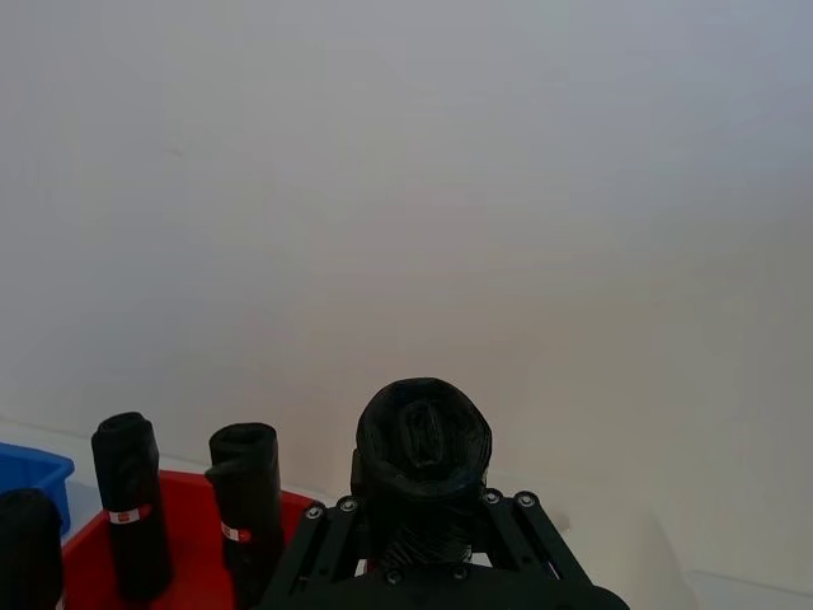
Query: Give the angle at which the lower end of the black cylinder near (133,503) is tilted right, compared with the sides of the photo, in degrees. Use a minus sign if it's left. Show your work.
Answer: Ends: lower (150,600); upper (118,414)
Result: 10
